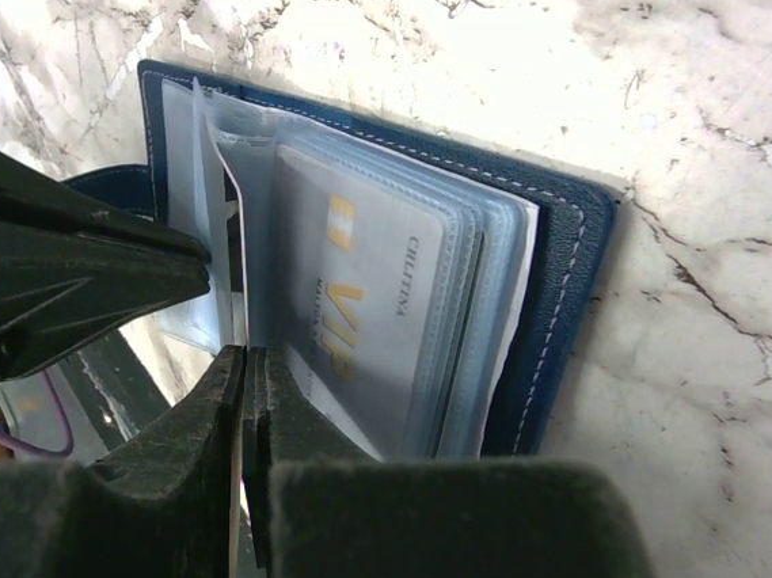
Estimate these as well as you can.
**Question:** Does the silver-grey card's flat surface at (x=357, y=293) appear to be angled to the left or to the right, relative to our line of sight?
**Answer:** to the left

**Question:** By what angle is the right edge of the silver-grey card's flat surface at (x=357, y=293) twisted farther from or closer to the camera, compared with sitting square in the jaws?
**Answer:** closer to the camera by 56°

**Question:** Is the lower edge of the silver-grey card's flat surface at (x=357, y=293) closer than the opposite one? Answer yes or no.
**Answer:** no

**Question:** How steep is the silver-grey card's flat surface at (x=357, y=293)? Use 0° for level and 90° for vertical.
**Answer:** 4°

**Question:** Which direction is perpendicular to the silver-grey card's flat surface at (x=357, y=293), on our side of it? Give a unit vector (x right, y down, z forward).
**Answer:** x=-0.72, y=0.21, z=-0.66

